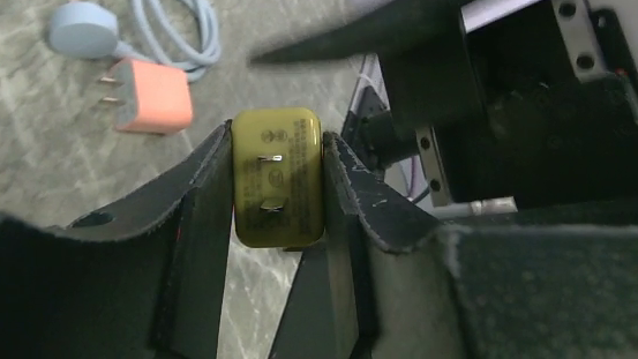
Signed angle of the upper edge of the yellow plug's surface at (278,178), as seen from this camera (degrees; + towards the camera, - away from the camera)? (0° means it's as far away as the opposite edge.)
0
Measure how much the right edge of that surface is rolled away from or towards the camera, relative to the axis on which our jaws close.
1 deg away
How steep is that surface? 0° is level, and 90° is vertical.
57 deg
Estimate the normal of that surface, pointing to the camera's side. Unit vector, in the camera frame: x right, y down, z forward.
[0.05, 0.01, -1.00]
